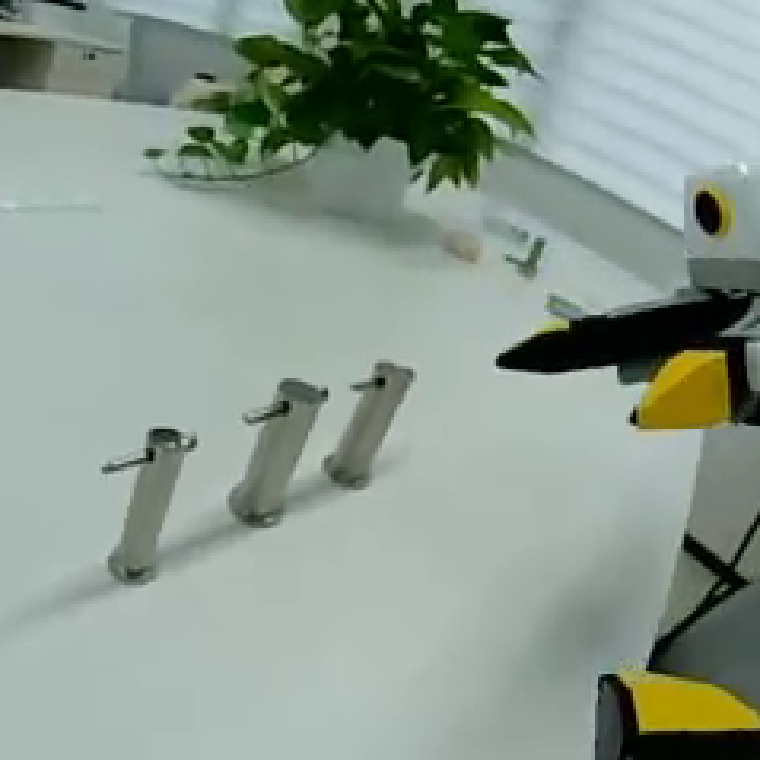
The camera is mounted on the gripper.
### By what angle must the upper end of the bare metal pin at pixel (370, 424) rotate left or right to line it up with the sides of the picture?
Turn it 24° left.

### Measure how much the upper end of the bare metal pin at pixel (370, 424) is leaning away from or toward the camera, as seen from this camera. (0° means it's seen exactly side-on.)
21° toward the camera.

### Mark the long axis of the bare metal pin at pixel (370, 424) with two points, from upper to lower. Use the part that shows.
(396, 363) and (342, 485)

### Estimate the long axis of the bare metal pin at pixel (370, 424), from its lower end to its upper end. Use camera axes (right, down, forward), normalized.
(0.38, -0.87, -0.30)

